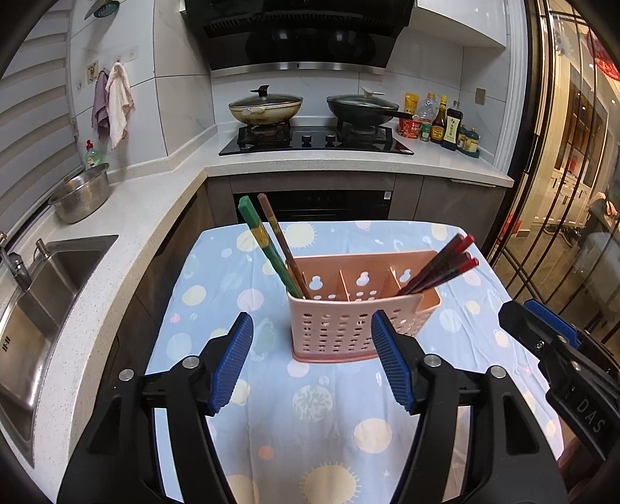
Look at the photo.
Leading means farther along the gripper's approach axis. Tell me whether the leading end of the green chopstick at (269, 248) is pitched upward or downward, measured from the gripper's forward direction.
down
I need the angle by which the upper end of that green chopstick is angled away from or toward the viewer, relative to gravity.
1 degree away
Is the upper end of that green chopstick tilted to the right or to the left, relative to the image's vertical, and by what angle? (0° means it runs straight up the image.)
30 degrees left
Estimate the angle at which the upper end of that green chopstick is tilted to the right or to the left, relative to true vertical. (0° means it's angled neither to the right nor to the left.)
19 degrees left
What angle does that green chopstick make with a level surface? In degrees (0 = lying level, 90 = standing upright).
71 degrees
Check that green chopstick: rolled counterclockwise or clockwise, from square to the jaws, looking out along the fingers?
CCW
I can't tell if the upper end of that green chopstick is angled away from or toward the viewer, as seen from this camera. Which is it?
toward
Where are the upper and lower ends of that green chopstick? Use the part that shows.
(240, 198) and (299, 299)
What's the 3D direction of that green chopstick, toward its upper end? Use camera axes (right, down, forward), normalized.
(-0.30, -0.69, -0.66)
